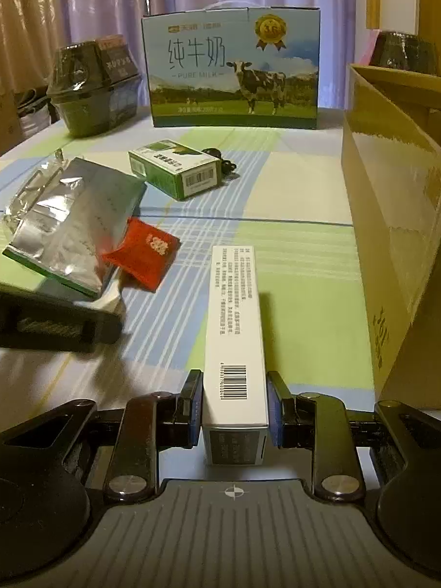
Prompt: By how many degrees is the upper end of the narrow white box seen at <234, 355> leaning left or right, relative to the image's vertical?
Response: left by 1°

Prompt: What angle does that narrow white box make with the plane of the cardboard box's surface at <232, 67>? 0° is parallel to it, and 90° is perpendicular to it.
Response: 78°

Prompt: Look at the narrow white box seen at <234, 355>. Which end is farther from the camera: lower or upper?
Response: the upper end

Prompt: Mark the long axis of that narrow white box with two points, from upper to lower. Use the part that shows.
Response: <232, 245> and <236, 465>

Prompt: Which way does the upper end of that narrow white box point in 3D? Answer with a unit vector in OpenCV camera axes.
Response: x=0.01, y=-0.67, z=0.75

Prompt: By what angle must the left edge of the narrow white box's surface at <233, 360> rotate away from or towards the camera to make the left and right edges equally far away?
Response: turn it towards the camera by 1°

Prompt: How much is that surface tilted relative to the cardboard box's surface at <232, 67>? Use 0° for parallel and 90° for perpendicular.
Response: 88°

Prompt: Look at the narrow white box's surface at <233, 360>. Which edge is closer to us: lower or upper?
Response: the lower edge

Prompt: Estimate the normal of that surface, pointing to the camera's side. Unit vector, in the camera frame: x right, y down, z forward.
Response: x=-0.04, y=-0.76, z=-0.65

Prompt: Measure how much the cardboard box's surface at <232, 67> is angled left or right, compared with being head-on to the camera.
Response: left by 11°

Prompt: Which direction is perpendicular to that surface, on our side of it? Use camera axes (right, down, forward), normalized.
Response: x=-0.22, y=0.67, z=-0.71

